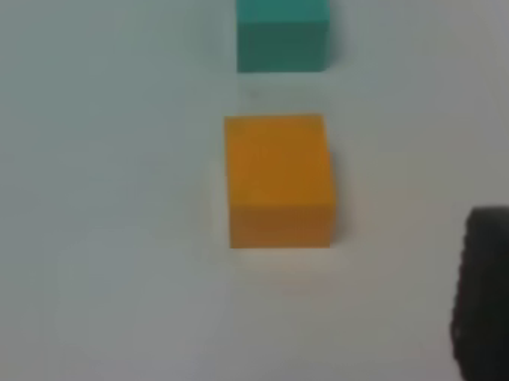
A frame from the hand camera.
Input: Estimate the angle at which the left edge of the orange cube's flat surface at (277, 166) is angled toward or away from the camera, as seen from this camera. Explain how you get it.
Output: Normal (right, down, forward): (0.03, -0.43, -0.90)
Result: 3 degrees toward the camera.
